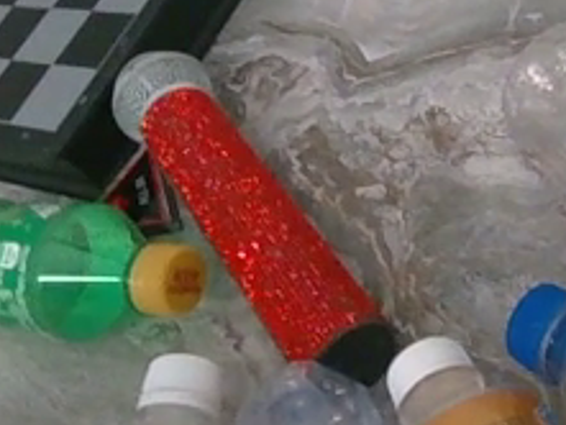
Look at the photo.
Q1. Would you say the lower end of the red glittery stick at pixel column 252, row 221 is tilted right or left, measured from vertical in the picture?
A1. Right

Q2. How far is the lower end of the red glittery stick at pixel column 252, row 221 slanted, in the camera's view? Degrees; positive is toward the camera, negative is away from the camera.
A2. 47

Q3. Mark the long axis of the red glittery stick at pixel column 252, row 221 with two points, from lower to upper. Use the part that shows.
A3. column 341, row 348 and column 163, row 93

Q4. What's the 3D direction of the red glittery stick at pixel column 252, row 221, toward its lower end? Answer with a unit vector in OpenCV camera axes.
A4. [0.42, 0.57, -0.71]

